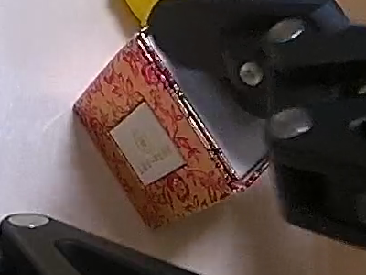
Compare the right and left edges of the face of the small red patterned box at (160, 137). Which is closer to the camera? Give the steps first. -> Normal (right, down, forward): [-0.65, 0.47, -0.61]
Result: the right edge
